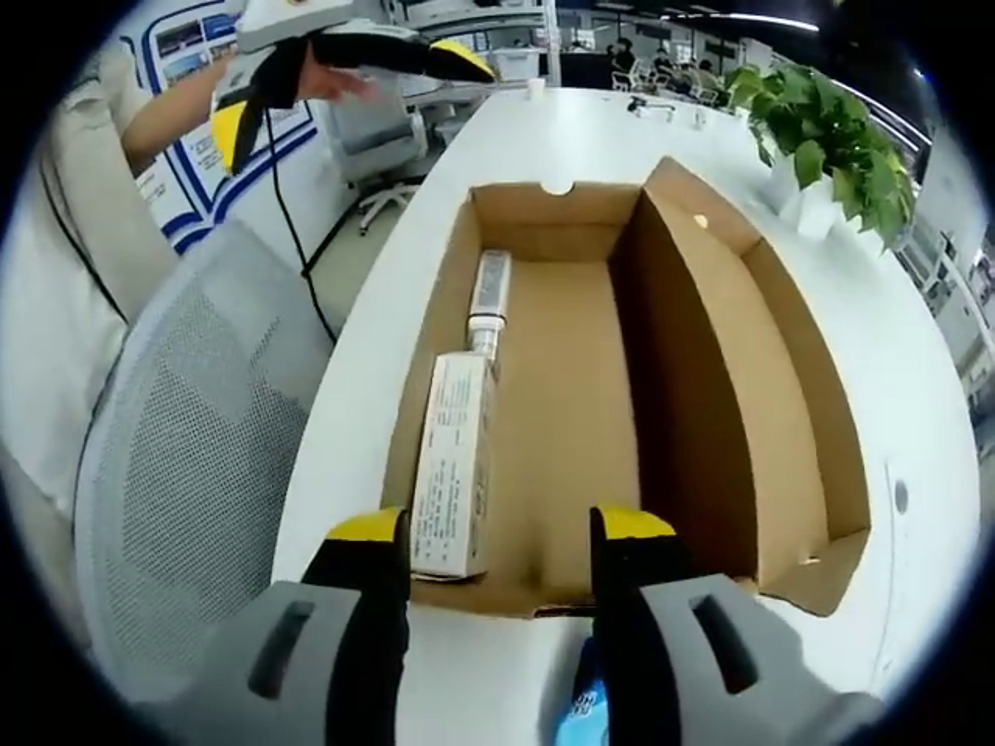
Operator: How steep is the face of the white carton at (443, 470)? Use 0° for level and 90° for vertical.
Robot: 4°.
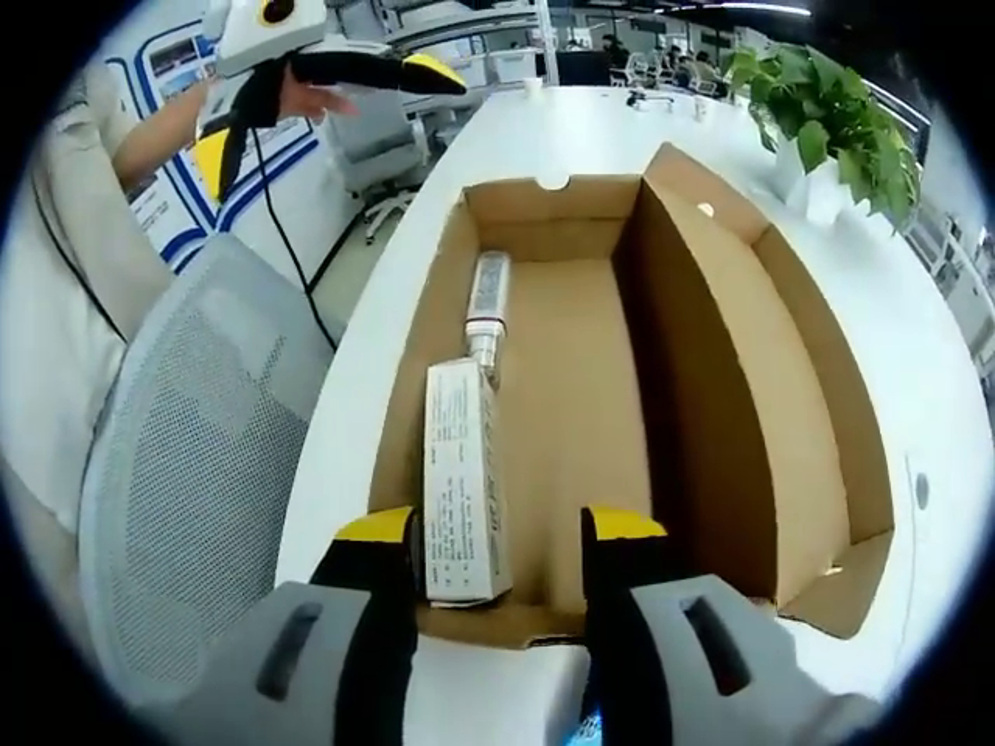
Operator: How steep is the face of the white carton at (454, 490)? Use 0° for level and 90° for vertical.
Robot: 5°.
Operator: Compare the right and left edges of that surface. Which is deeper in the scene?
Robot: Left.
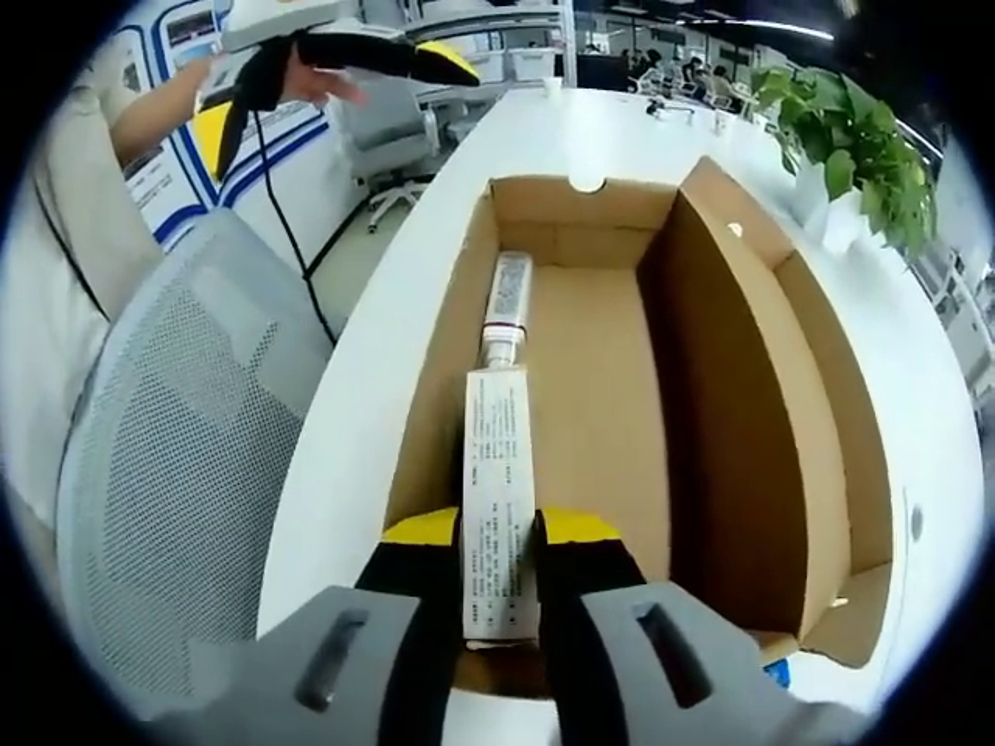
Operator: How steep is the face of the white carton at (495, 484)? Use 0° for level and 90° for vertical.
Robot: 3°.
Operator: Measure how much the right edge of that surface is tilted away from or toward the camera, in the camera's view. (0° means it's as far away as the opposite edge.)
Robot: 5° toward.
